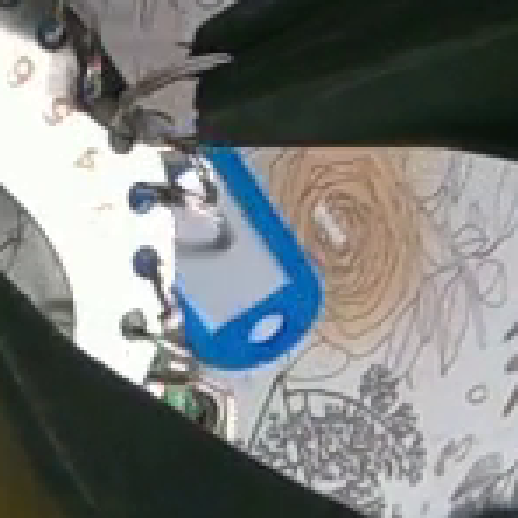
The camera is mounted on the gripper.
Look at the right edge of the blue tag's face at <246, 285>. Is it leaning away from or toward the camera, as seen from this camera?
away
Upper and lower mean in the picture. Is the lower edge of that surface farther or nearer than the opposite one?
farther
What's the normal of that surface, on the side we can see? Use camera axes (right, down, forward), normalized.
x=0.49, y=0.30, z=-0.82
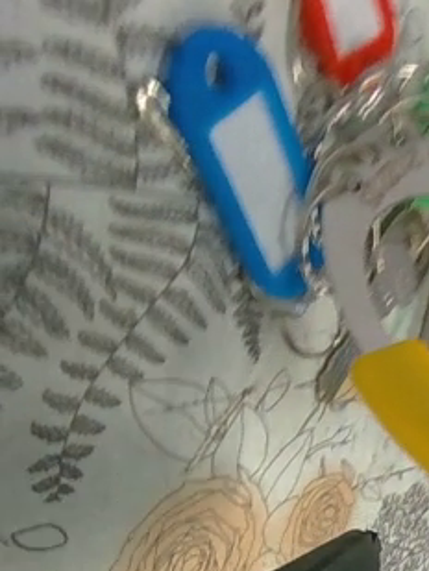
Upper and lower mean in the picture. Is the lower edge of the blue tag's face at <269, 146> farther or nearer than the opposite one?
farther
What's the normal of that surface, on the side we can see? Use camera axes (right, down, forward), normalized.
x=0.70, y=0.17, z=-0.69
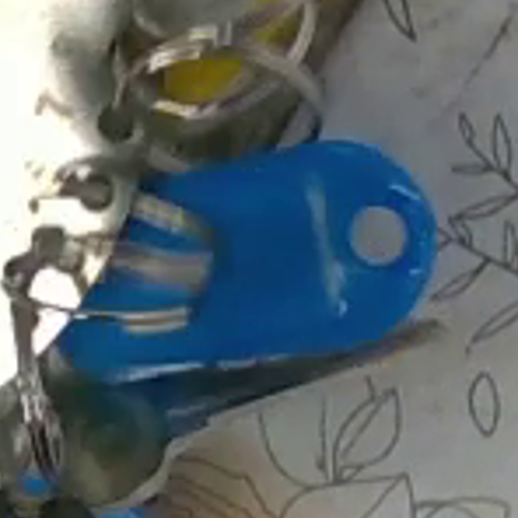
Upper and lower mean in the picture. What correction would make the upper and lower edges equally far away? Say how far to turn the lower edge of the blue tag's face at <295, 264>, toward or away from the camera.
turn it toward the camera by 1 deg
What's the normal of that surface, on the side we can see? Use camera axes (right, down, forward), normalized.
x=-0.21, y=0.02, z=-0.98
